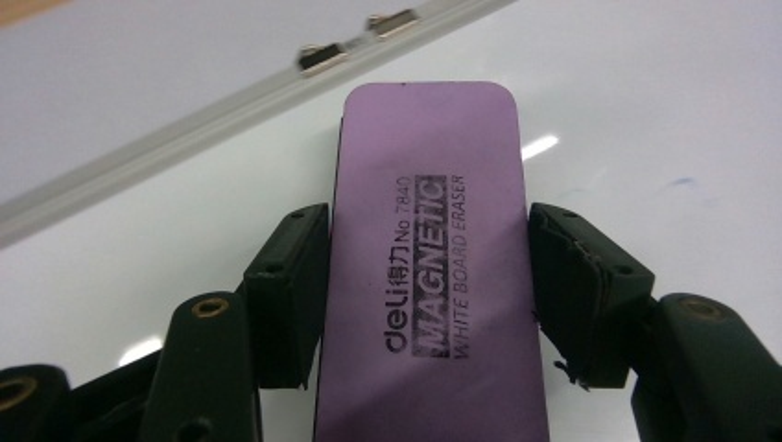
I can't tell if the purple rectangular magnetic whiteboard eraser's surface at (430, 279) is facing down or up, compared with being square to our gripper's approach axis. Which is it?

Up.

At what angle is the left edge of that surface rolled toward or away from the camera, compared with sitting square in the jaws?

Away from the camera by 3 degrees.

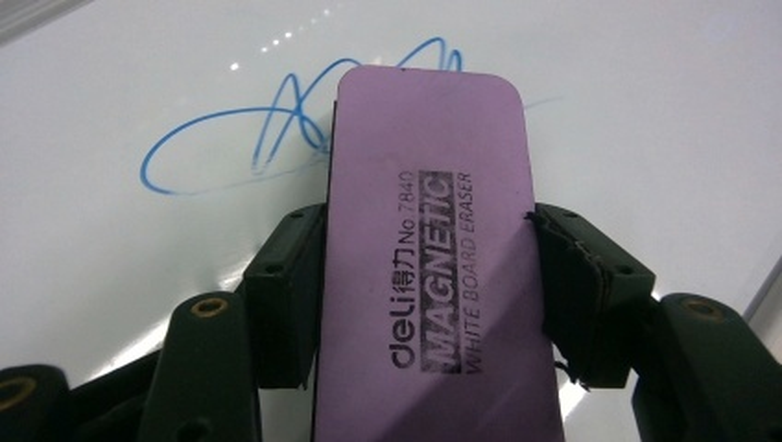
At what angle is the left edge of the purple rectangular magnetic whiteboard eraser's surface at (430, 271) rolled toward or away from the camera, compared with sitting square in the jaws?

Toward the camera by 5 degrees.

